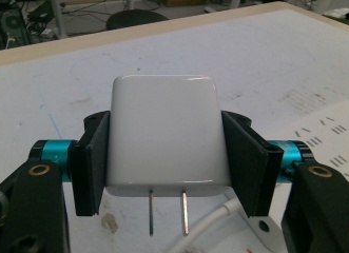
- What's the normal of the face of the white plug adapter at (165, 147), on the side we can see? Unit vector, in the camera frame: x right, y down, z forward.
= [0.11, -0.44, -0.89]
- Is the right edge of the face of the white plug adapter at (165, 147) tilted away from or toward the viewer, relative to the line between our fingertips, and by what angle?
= Toward the viewer by 1 degree.
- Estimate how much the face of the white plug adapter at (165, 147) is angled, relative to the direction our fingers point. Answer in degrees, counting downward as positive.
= -44
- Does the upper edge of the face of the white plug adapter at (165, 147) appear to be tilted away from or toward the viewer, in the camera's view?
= Away from the viewer.
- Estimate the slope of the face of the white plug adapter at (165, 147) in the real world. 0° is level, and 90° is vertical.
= 19 degrees.
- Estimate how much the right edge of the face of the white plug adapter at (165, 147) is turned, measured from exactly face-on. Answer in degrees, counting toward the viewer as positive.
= -4
